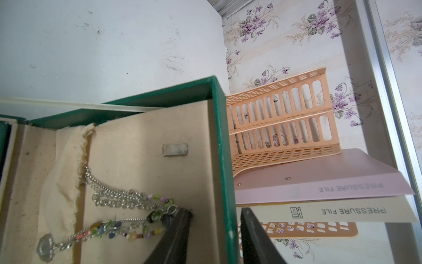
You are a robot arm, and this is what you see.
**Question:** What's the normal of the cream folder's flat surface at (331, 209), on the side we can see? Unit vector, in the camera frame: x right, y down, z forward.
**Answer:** (-0.60, -0.02, -0.80)

